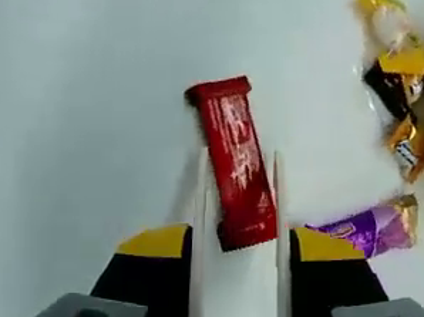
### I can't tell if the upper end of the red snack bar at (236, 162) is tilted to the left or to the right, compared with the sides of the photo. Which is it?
Left.

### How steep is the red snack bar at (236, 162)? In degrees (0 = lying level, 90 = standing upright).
1°.

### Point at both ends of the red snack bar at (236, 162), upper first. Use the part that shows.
(218, 80) and (255, 244)

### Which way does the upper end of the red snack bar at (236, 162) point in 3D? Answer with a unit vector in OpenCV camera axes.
[-0.21, -0.98, 0.02]

